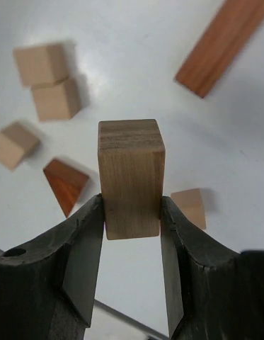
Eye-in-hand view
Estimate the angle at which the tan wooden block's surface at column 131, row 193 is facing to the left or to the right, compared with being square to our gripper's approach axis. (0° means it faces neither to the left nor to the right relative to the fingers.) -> 5 degrees to the right
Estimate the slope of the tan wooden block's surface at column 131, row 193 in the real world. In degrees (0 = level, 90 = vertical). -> 13 degrees
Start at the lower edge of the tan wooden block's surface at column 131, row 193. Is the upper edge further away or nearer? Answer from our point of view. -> nearer
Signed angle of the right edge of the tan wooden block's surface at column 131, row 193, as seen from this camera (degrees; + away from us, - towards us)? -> 3
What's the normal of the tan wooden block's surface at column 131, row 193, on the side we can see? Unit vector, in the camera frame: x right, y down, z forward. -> x=0.04, y=0.57, z=-0.82
